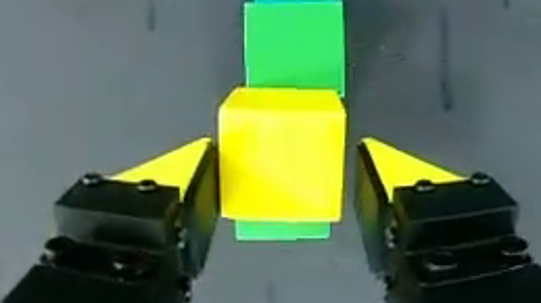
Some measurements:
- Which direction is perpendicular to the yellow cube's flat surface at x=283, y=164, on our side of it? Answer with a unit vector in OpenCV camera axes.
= x=-0.08, y=0.39, z=-0.92
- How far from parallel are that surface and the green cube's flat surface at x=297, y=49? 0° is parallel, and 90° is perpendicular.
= 5°
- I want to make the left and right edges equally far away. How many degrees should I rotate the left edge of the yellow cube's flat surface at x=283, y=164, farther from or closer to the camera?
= turn it 4° closer to the camera
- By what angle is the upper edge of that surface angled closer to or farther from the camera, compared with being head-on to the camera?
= 24° closer
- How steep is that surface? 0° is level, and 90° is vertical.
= 5°
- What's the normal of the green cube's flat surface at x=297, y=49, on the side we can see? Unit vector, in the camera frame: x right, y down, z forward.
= x=-0.07, y=0.31, z=-0.95
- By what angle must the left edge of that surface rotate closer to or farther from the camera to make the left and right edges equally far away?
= 0°
